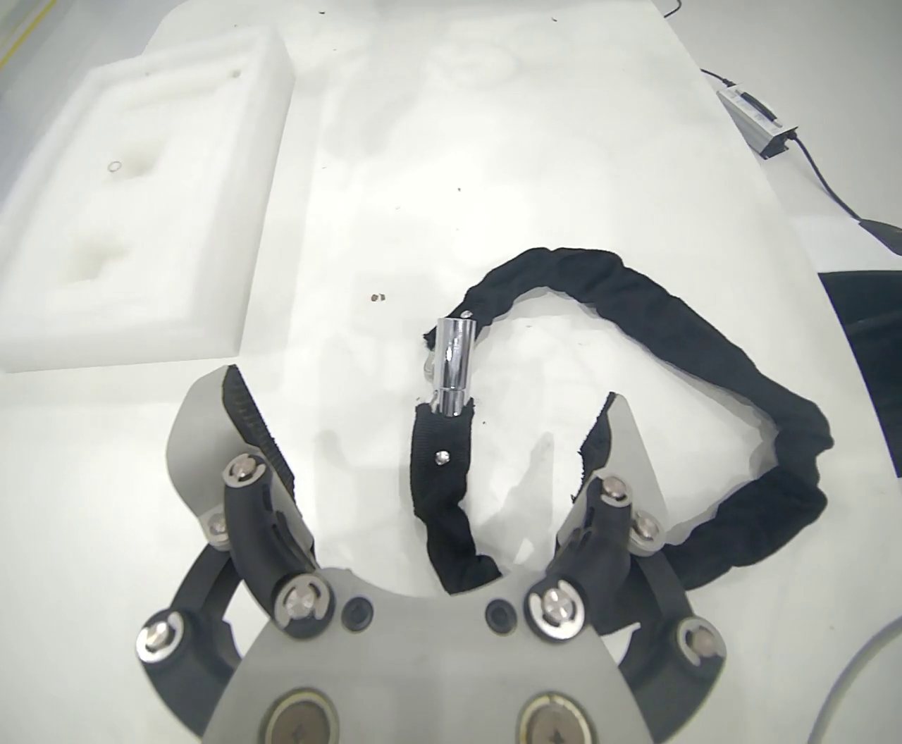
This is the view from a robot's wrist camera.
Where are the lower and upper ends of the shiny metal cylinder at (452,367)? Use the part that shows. (448,416) and (456,317)
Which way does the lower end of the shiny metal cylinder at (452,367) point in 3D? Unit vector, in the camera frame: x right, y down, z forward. [-0.08, 1.00, 0.02]
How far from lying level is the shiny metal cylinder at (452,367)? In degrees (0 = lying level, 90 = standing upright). 21 degrees
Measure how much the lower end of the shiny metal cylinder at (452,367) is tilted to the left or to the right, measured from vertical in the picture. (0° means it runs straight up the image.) 4 degrees to the left
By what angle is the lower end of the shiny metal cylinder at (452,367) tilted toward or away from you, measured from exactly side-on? 0 degrees
